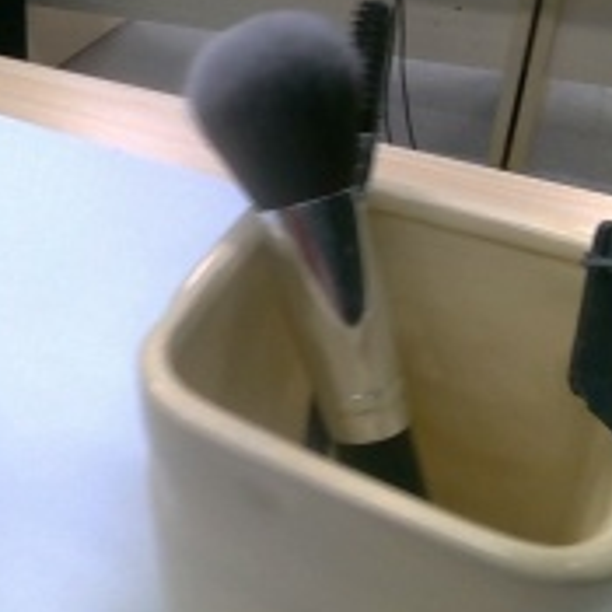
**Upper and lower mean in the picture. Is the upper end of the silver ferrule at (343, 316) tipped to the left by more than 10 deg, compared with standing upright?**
yes

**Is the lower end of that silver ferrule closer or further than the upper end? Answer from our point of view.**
further

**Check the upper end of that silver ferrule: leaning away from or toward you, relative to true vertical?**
away from me

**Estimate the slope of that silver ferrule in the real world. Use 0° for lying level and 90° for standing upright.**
68 deg

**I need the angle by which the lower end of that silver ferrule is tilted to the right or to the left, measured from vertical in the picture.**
to the right by 14 deg

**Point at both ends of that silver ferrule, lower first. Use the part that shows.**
(375, 441) and (312, 199)

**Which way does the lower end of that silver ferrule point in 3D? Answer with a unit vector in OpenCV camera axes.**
x=0.22, y=0.87, z=0.44

